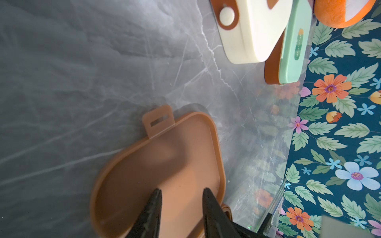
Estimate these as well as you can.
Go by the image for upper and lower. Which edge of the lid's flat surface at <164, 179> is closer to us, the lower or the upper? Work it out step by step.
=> Normal (right, down, forward): (0.69, 0.17, -0.71)
Result: the upper edge
